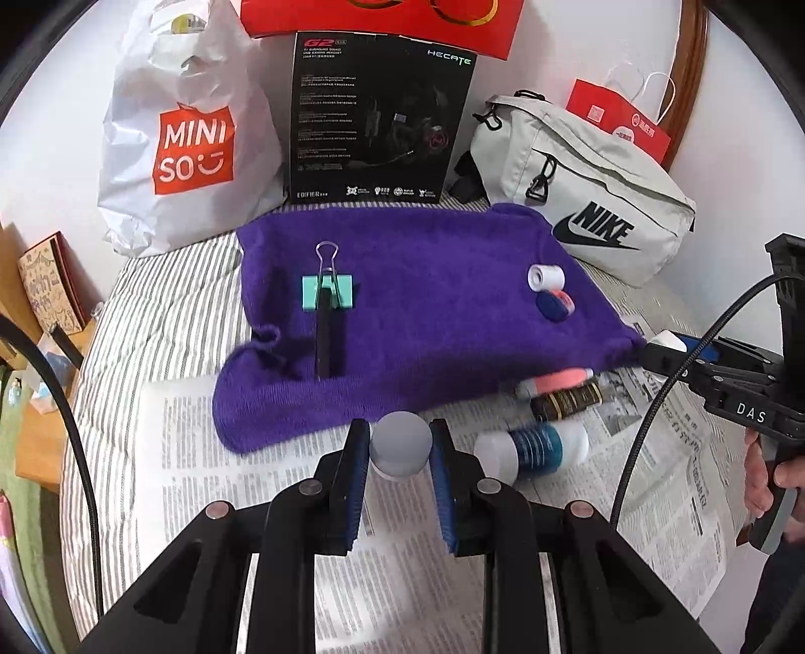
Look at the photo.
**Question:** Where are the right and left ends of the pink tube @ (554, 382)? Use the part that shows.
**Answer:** (593, 372) and (514, 392)

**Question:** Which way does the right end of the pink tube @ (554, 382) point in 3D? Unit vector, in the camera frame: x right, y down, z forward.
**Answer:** x=0.96, y=-0.10, z=0.28

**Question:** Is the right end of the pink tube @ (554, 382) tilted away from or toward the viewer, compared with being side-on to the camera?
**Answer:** away

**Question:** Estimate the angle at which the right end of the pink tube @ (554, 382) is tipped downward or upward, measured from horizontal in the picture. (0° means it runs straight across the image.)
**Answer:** 15 degrees up

